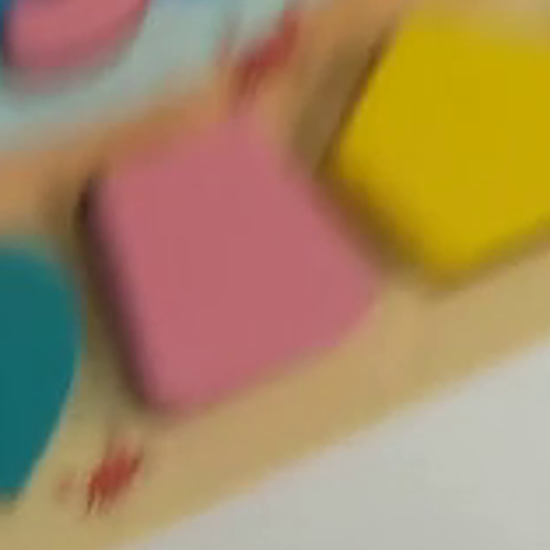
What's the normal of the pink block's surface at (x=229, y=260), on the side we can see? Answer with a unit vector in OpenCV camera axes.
[0.32, -0.22, -0.92]

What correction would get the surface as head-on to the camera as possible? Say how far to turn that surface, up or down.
Turn it down by 14°

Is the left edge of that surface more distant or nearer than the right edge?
Nearer

